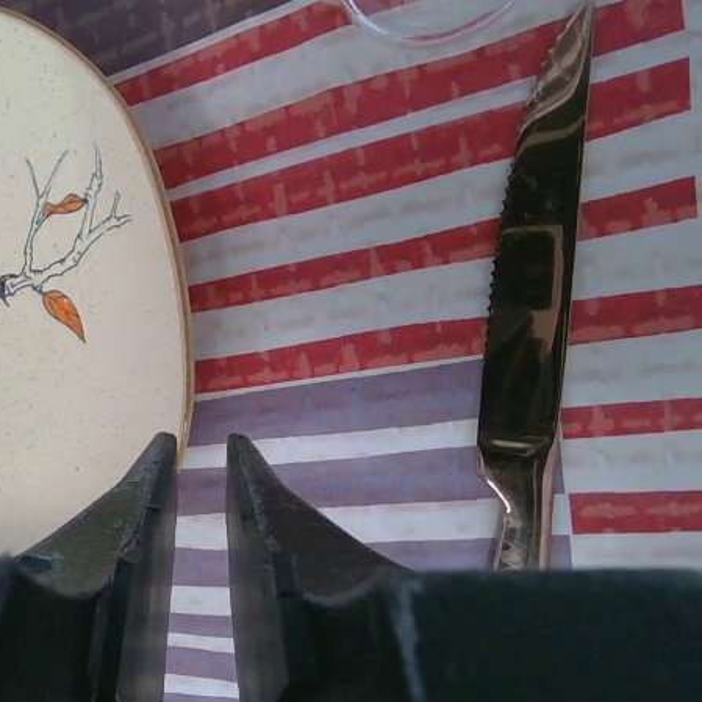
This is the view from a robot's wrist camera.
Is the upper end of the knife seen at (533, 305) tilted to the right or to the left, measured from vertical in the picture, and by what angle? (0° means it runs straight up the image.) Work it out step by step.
Ends: upper (563, 5); lower (505, 571)
Result: Right by 6°.
